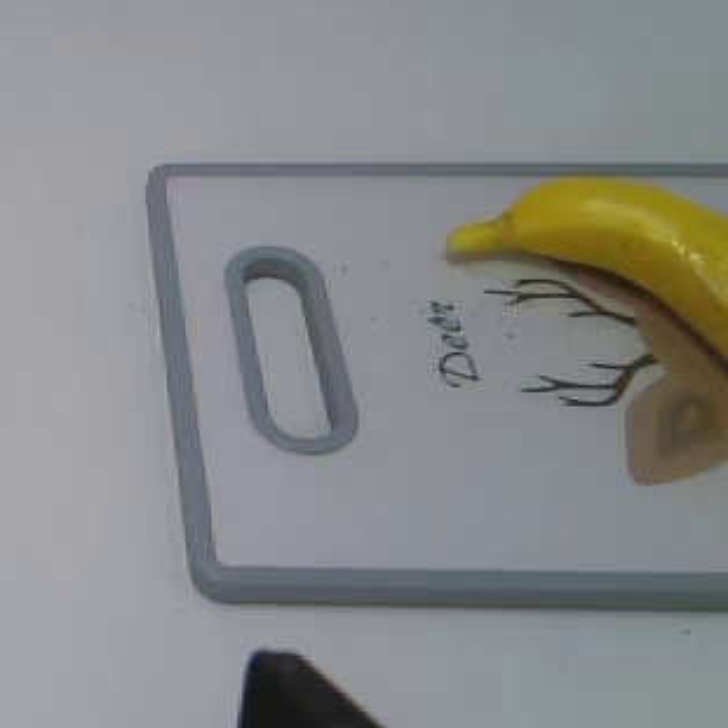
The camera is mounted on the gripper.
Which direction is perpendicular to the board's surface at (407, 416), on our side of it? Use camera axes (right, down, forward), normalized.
x=0.22, y=-0.68, z=-0.70
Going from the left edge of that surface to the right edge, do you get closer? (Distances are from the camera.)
no
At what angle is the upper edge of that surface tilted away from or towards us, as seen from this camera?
42° away
